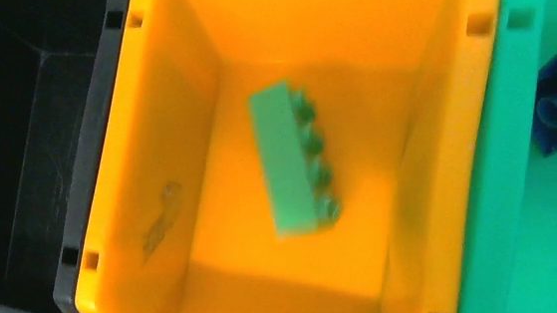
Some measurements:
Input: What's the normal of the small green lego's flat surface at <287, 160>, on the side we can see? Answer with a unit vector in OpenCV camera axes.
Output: [-0.27, -0.19, -0.95]
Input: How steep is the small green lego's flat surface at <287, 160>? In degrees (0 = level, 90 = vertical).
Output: 6°.
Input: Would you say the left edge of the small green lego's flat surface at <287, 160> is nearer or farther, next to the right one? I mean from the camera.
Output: Farther.
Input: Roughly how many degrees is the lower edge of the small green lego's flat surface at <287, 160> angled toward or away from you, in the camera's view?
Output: 10° toward me.
